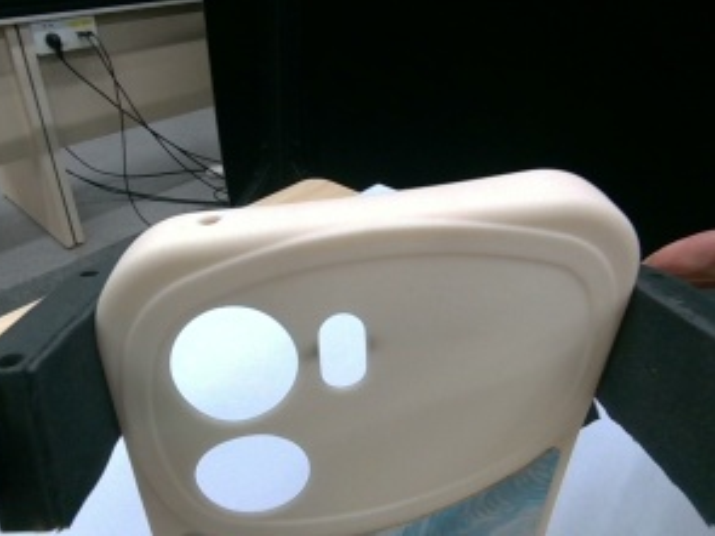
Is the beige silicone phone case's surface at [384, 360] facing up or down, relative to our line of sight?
down
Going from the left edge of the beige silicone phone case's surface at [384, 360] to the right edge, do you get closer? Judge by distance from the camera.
no
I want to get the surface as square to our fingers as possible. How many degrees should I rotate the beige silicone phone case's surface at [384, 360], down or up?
turn it up by 5 degrees
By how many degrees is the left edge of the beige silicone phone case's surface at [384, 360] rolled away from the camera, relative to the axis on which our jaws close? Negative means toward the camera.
-6
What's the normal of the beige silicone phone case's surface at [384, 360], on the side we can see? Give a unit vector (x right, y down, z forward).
[0.17, 0.42, -0.89]
